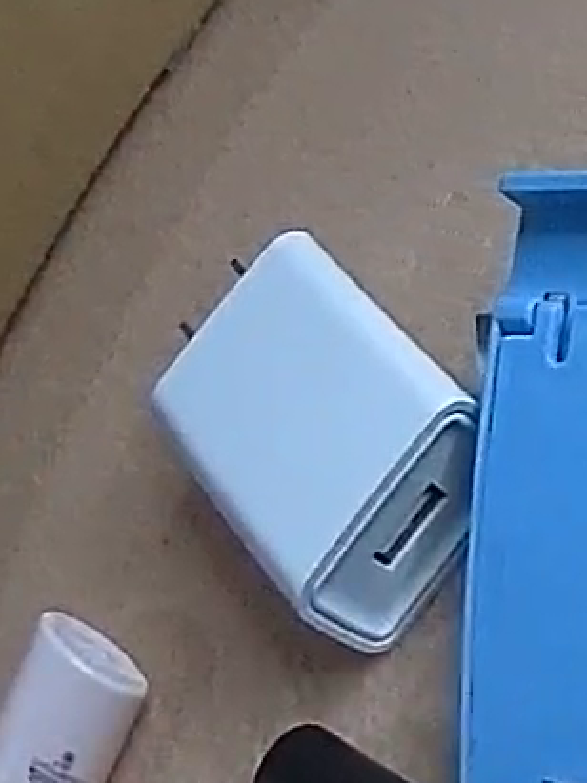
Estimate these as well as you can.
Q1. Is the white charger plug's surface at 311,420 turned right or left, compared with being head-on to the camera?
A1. left

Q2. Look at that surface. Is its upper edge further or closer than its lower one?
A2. further

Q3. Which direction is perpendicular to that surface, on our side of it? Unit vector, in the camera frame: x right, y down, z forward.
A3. [-0.57, -0.44, -0.69]

